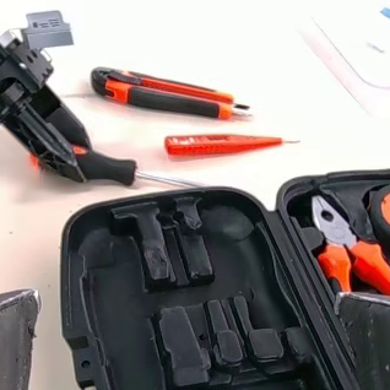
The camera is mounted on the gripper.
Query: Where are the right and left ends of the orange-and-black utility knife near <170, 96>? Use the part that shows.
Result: <249, 112> and <90, 80>
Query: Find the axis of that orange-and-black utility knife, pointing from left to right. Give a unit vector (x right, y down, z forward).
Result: [0.98, 0.21, 0.01]
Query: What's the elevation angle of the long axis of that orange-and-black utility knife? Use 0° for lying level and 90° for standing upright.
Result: 5°.
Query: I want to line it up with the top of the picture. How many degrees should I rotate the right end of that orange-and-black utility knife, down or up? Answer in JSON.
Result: {"turn": "up", "degrees": 11}
